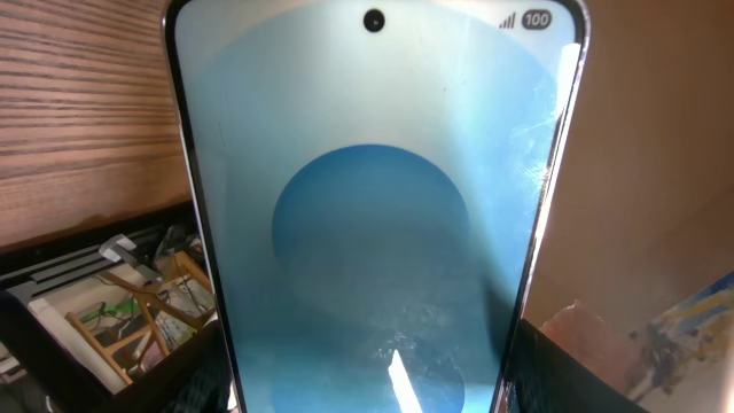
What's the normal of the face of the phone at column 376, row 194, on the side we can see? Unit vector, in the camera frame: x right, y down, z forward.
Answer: x=-0.01, y=0.37, z=-0.93
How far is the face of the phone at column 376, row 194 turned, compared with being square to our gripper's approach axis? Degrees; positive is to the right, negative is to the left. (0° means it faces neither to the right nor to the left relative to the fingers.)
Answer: 0
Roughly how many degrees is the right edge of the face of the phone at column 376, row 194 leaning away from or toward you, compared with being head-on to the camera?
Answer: Away by 1 degree.
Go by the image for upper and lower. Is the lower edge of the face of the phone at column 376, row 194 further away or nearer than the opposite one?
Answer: Further away.
